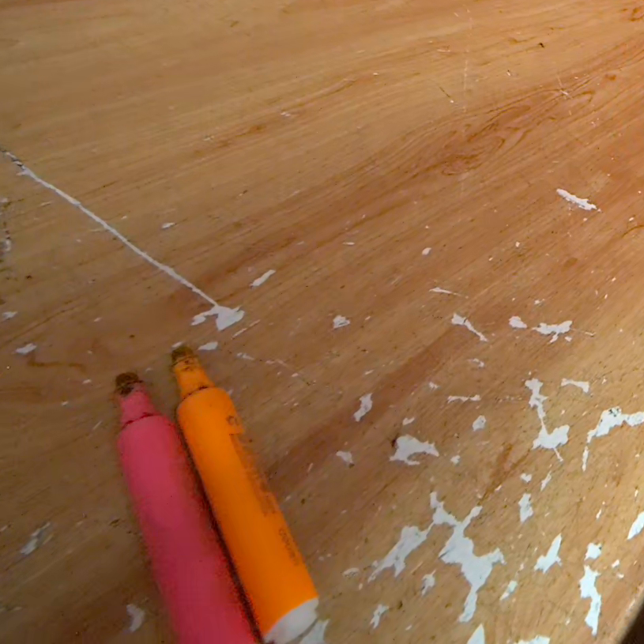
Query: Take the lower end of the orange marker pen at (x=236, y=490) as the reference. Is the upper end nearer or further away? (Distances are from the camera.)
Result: Further away.
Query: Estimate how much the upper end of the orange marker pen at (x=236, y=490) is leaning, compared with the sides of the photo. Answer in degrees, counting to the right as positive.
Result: -22
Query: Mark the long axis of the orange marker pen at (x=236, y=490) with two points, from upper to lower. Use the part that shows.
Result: (x=177, y=347) and (x=297, y=638)
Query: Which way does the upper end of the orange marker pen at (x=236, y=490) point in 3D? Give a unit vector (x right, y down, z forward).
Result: (-0.39, -0.77, 0.51)
